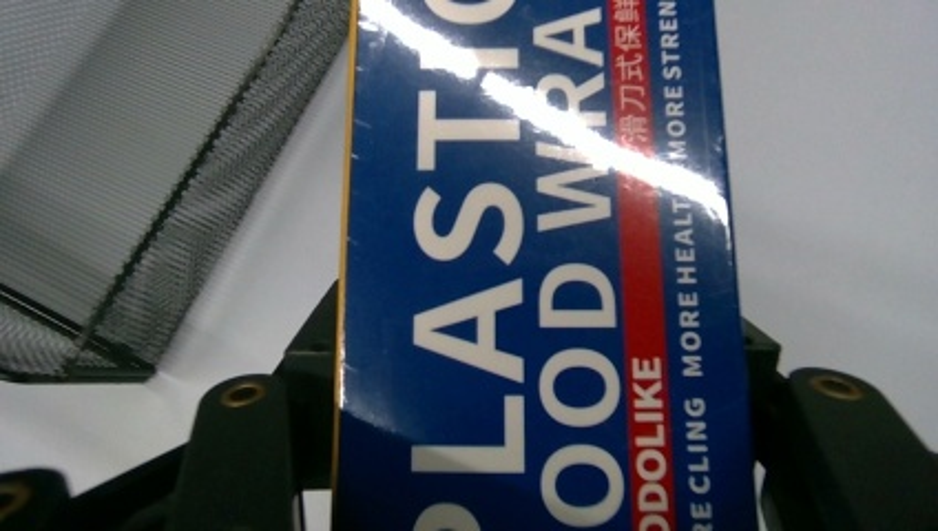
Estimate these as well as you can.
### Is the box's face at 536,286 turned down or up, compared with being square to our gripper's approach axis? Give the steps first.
Normal (right, down, forward): [-0.05, -0.17, -0.98]
Fingers: [-0.01, -0.31, 0.95]
Result: up

